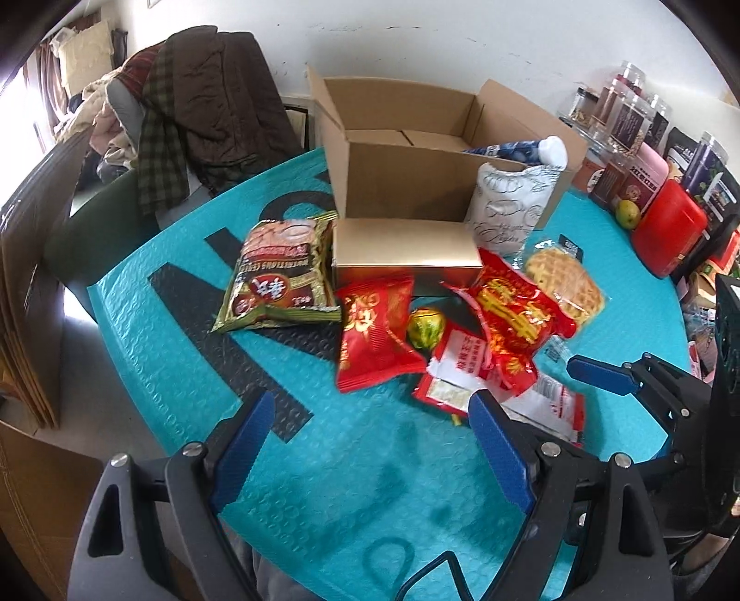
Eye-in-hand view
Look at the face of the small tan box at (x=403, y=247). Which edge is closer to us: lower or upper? Lower.
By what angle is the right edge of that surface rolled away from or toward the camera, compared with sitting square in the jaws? 3° away.
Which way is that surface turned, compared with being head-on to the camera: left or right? Right.
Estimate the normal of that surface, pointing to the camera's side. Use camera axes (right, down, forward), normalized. x=0.08, y=-0.51, z=-0.86
